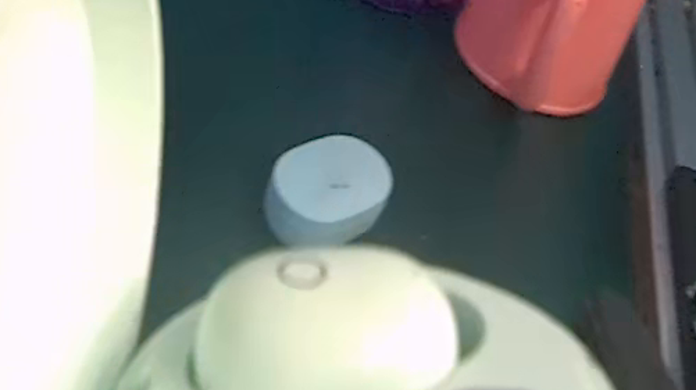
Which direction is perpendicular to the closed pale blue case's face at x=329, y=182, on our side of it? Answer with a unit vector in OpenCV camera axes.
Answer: [0.33, -0.59, -0.73]
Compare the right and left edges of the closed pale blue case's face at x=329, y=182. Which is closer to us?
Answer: The left edge
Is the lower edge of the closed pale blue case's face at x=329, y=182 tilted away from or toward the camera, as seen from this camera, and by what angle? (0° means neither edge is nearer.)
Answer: Toward the camera by 39°
